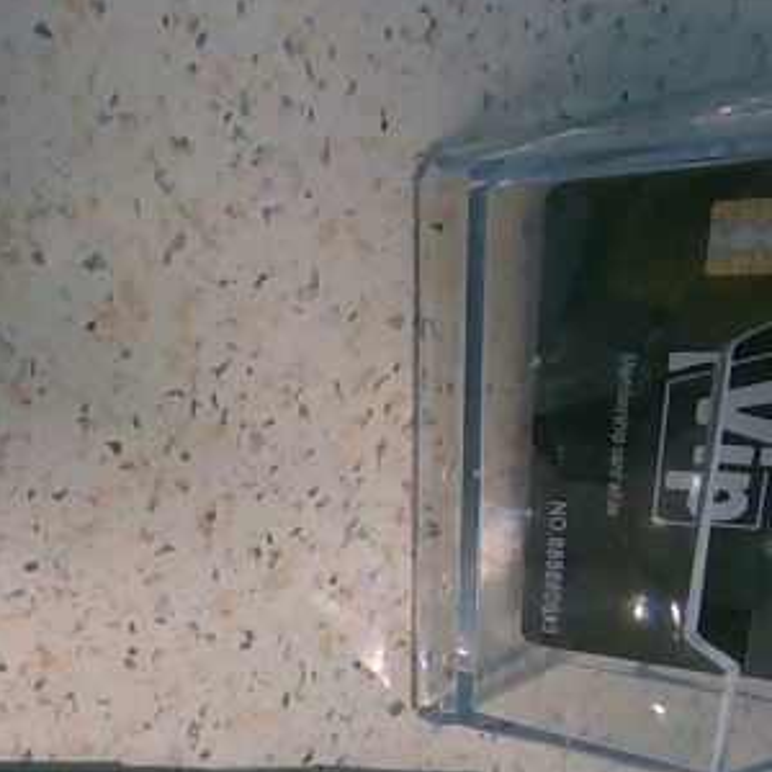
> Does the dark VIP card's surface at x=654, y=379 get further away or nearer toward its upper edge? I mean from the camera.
Nearer.
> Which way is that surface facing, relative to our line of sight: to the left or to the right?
Left.
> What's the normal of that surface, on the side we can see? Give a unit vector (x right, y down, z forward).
[-0.58, 0.22, -0.79]
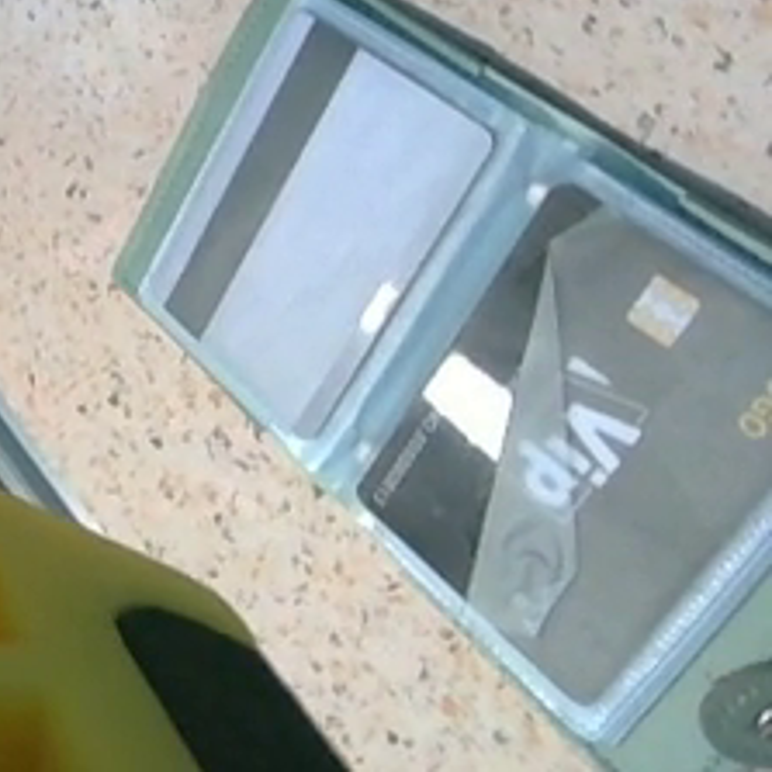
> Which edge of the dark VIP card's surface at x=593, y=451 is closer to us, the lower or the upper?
Upper.
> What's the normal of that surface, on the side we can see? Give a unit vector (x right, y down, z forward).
[-0.52, 0.14, -0.84]
